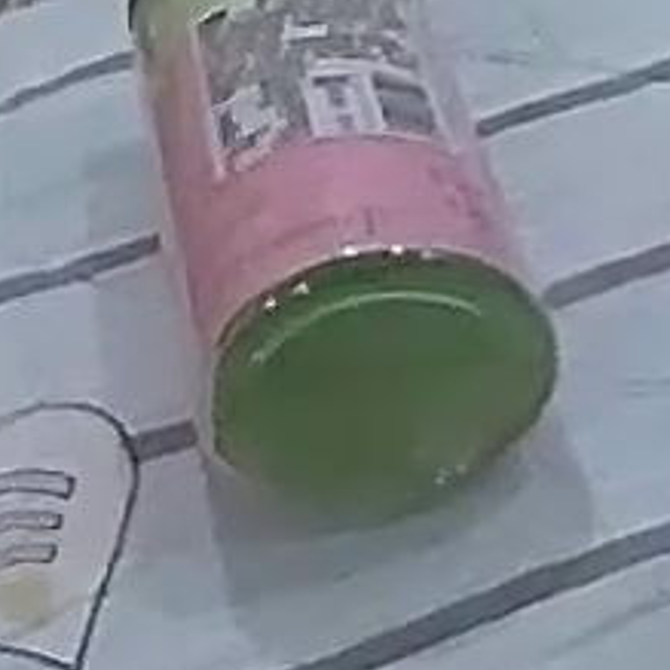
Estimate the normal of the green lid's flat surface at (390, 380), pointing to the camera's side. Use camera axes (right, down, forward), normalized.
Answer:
x=0.21, y=0.62, z=-0.76
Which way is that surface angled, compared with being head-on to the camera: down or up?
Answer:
down
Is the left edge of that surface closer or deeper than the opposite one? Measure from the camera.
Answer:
closer
